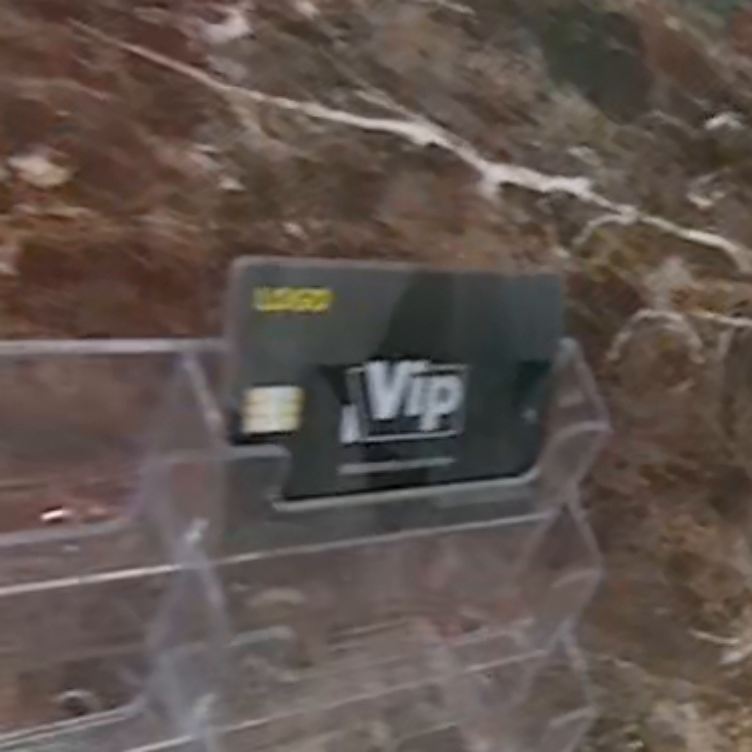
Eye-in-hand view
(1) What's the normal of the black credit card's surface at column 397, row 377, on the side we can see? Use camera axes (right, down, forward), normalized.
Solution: (0.58, 0.27, -0.77)
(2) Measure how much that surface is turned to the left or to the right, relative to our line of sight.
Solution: 38° right
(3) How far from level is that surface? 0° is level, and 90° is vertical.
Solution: 53°
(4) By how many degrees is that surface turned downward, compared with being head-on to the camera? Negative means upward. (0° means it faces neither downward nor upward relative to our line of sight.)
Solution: 20
